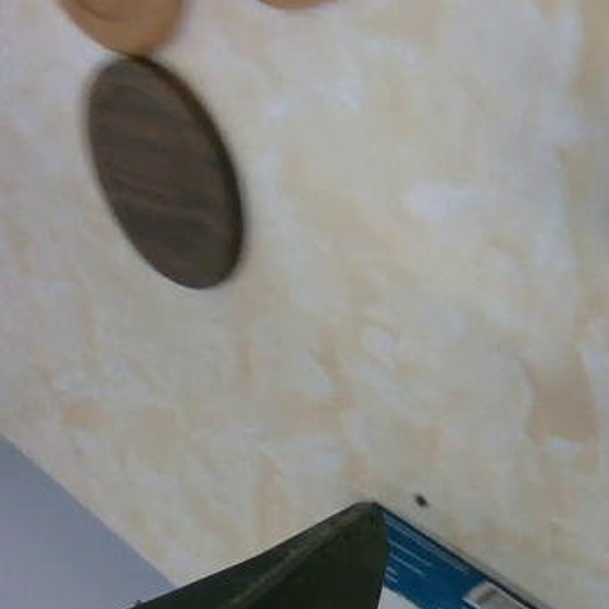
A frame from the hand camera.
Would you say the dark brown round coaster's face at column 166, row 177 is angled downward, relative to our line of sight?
yes
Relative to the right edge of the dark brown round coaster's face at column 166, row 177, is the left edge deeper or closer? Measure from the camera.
deeper
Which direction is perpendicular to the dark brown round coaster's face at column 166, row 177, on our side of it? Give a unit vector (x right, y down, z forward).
[-0.75, 0.30, -0.59]
